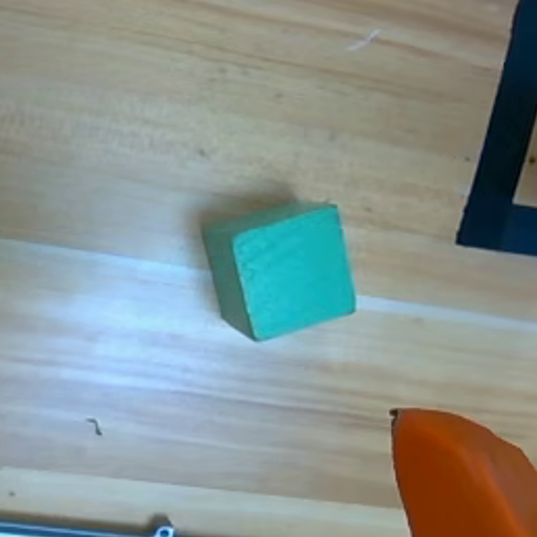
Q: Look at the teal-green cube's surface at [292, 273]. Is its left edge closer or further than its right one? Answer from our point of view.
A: Closer.
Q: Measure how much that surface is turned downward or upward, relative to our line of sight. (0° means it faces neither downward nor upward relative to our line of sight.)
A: Down by 7°.
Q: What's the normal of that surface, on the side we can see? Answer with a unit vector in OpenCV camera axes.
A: [0.31, 0.11, -0.94]
